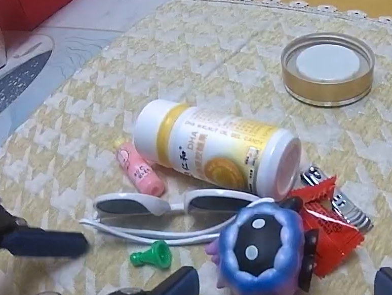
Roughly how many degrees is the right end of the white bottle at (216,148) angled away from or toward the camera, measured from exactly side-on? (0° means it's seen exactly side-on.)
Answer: Toward the camera by 31 deg.
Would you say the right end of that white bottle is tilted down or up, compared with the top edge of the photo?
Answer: Down.
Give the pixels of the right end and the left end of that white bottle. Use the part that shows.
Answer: (298,172) and (134,125)
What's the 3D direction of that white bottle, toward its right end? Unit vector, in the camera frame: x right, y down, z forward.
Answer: [0.81, 0.24, -0.54]
